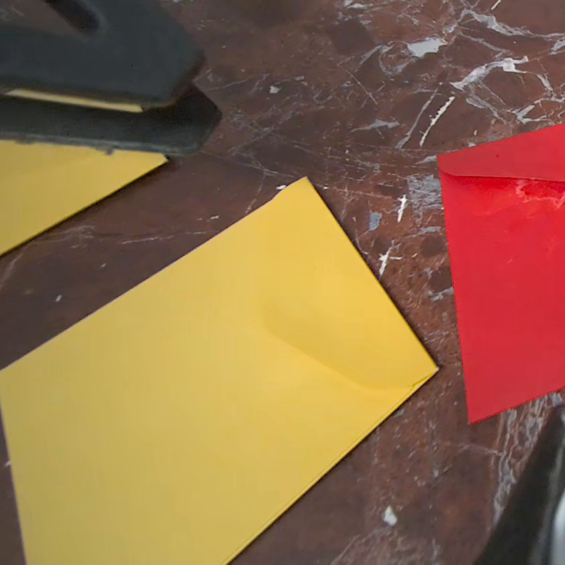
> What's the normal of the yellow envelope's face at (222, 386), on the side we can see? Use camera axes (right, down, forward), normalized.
x=-0.53, y=-0.44, z=-0.73
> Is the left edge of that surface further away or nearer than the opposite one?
Further away
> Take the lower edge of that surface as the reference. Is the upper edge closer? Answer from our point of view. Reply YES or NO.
NO
